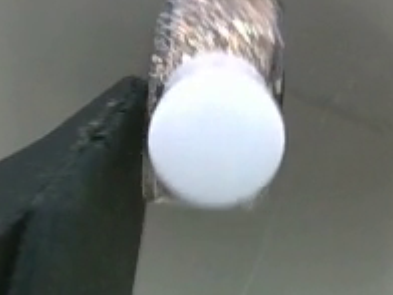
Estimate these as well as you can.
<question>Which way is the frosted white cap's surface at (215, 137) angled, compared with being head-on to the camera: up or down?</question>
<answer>Up.</answer>
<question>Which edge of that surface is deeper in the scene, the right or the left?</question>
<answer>Left.</answer>
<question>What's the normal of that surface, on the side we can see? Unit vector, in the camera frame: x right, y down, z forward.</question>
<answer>[-0.30, -0.36, -0.88]</answer>
